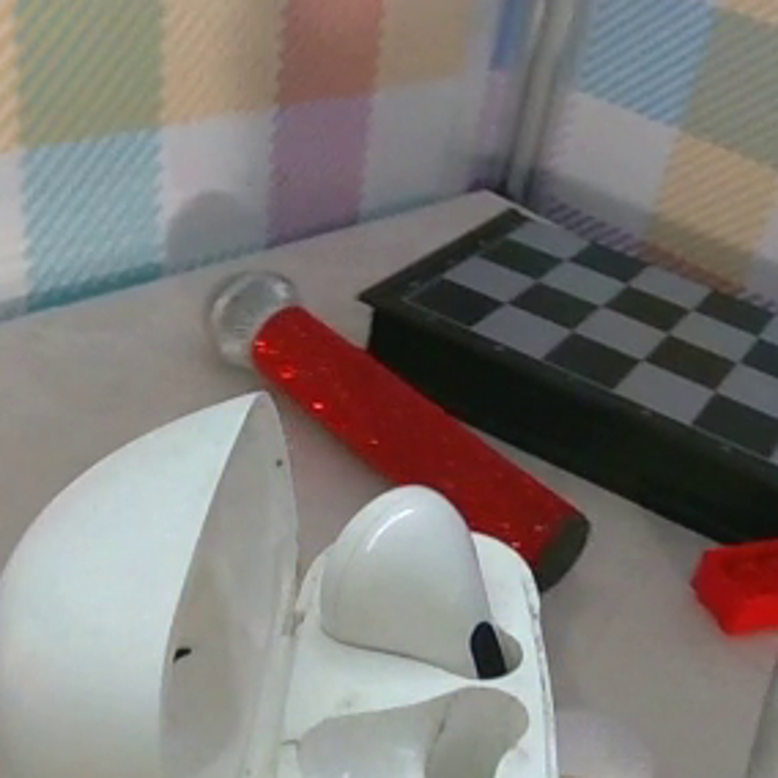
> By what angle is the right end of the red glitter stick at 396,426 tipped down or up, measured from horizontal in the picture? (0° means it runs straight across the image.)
down by 36°
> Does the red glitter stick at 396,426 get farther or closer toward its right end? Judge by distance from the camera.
closer
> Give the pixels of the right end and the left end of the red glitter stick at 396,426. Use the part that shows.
578,557 and 214,294
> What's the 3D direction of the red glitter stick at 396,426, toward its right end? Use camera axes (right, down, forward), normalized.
x=0.68, y=0.48, z=-0.55
